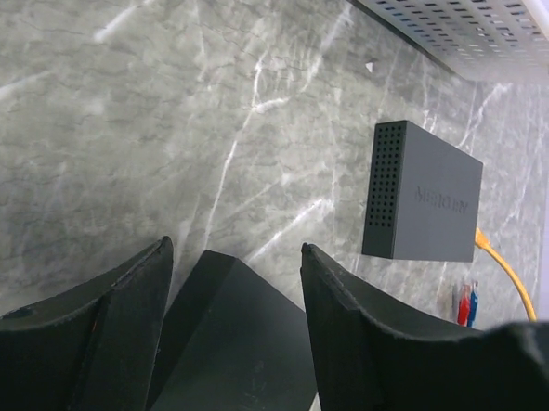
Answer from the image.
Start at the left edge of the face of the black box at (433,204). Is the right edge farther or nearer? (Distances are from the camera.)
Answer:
Farther.
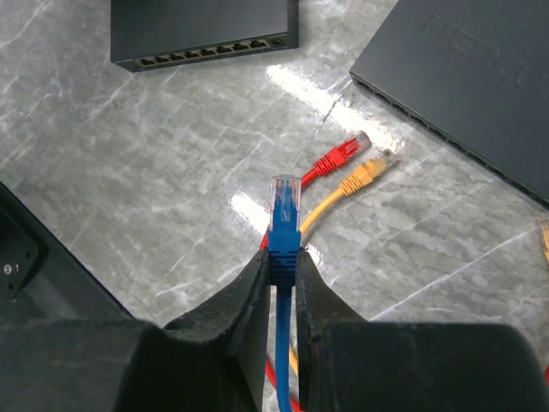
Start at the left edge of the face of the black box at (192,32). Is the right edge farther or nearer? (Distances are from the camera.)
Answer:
Nearer.
